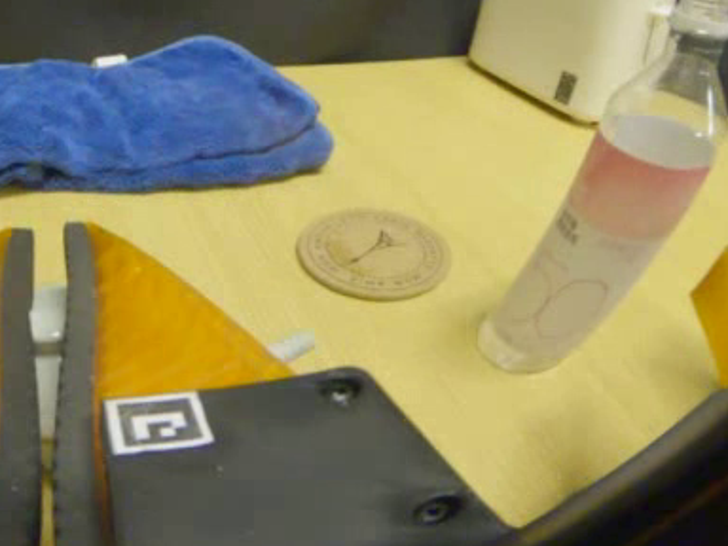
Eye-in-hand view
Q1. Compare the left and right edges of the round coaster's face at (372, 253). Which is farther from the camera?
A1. Right.

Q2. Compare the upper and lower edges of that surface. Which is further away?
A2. Upper.

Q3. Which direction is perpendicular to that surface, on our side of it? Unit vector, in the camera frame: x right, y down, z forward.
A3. (0.25, -0.73, -0.64)

